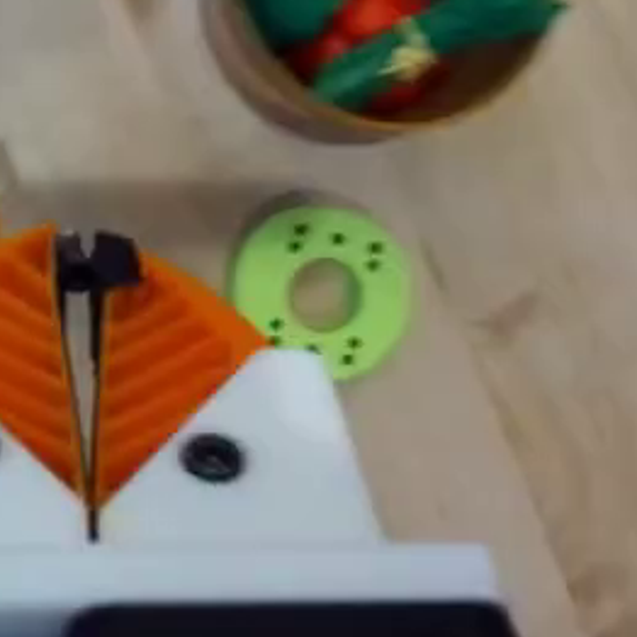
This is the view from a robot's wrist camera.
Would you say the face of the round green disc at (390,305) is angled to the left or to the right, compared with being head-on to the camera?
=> right
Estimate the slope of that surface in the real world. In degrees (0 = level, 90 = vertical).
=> 1°
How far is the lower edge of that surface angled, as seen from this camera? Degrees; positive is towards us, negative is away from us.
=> -7
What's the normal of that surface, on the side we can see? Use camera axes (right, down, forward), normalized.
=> [0.28, 0.13, -0.95]
